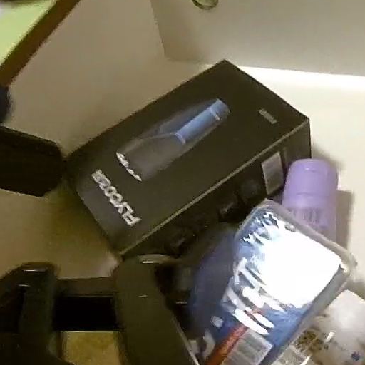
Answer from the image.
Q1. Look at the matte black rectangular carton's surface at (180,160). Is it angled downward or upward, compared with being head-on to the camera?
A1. up

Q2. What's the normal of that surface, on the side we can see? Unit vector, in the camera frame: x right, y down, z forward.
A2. x=-0.23, y=-0.60, z=-0.77

